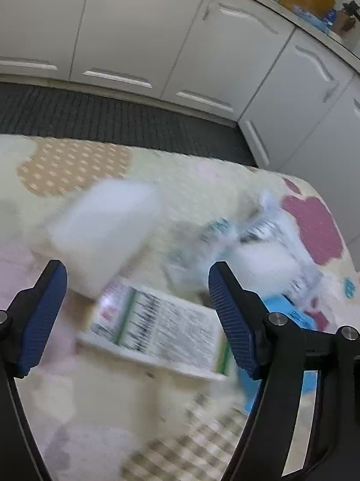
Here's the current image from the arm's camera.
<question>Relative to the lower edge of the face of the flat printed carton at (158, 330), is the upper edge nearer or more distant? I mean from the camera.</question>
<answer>More distant.</answer>
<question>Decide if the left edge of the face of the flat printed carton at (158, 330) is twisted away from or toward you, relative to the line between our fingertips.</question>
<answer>Toward.</answer>
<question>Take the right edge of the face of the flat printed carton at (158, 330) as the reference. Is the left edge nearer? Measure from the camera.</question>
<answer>Yes.</answer>
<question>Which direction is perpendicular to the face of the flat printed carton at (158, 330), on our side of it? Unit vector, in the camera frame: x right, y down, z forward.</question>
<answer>(0.38, -0.45, -0.81)</answer>
